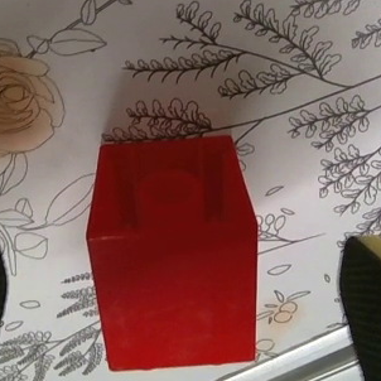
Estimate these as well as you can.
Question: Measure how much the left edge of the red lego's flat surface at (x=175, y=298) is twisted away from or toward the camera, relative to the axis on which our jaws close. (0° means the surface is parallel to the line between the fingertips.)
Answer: 1 deg toward the camera

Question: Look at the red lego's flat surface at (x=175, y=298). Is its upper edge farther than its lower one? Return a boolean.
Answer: false

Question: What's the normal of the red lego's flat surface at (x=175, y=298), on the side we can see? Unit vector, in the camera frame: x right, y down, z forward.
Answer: [0.06, 0.61, -0.79]

